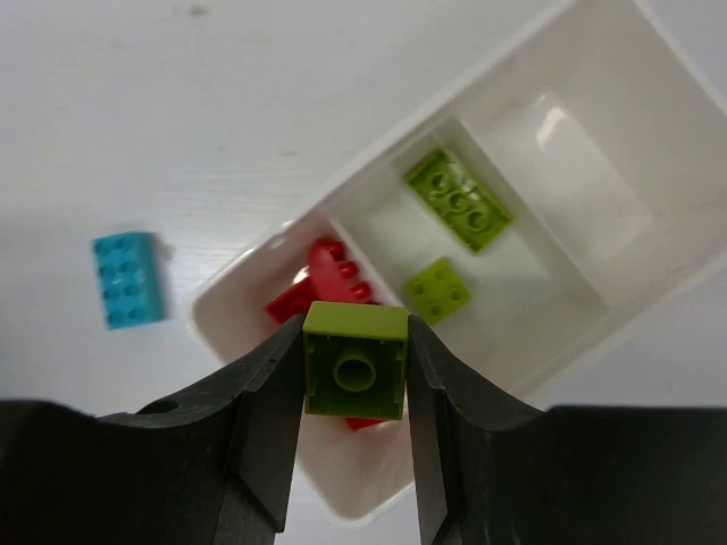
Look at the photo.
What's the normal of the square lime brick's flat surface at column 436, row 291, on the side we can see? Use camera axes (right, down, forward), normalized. (-0.09, -0.03, -1.00)
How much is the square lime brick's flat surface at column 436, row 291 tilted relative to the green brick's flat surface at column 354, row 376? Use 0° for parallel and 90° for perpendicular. 20°
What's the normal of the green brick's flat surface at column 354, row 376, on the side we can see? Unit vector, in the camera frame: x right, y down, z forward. (-0.08, 0.32, -0.95)
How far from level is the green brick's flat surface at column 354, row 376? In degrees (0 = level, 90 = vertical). 17°
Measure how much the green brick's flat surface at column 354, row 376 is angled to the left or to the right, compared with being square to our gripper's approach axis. 3° to the left
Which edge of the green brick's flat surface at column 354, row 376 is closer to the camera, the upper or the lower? the upper edge
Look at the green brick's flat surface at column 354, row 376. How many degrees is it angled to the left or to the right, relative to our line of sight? 6° to the left
